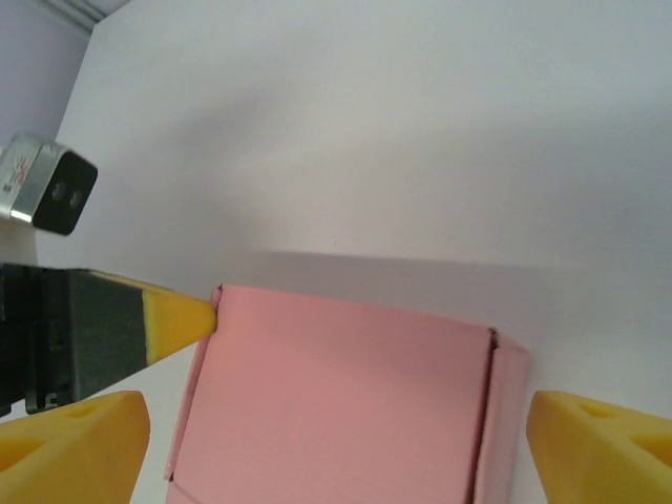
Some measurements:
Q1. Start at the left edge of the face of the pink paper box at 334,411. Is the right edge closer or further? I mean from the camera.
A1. closer

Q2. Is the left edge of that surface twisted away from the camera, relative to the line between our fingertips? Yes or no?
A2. yes

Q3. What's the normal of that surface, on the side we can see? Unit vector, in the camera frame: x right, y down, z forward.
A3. (-0.58, -0.23, -0.78)

